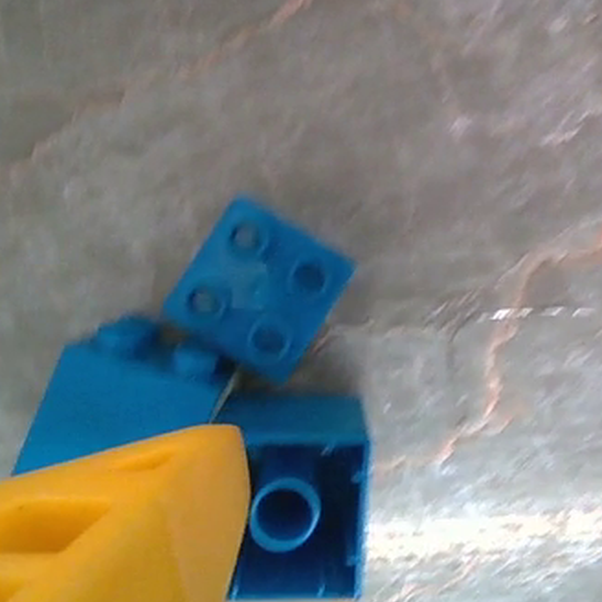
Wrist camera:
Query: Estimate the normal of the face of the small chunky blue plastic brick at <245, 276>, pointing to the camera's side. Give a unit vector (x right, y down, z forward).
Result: [-0.03, 0.05, -1.00]
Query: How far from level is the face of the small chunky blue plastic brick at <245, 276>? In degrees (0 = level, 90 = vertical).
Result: 2°.
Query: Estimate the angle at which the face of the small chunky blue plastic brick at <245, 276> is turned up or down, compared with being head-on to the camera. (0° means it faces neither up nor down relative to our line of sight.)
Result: 1° down.
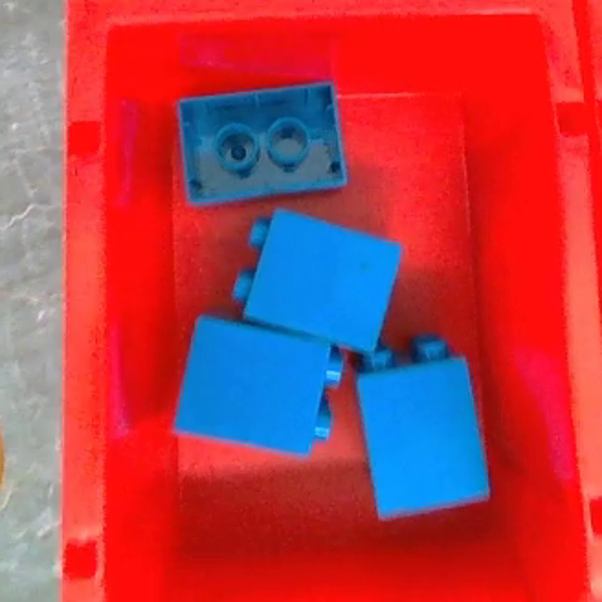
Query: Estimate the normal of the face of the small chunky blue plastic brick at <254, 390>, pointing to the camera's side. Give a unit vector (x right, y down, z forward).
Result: [0.02, 0.06, -1.00]
